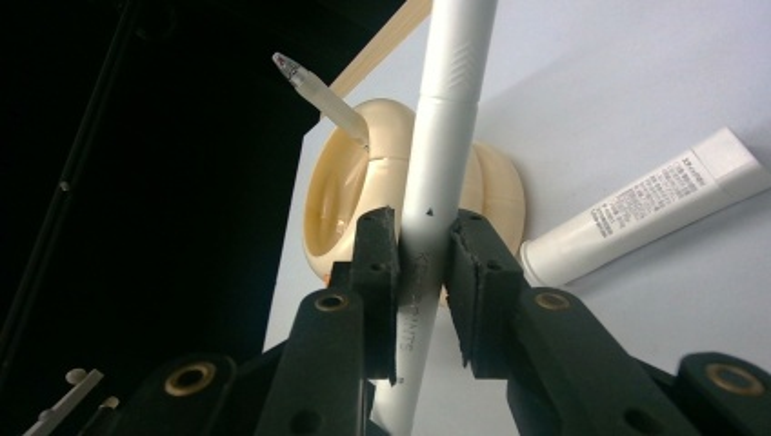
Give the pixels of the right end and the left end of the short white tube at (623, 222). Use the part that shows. (750, 154) and (524, 276)
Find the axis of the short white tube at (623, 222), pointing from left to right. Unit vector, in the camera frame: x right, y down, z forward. (0.58, -0.52, -0.62)
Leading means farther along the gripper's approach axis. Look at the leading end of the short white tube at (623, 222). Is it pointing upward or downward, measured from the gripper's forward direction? downward
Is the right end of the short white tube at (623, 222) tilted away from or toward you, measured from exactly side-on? toward me
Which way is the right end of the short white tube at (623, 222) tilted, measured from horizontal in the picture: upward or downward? upward
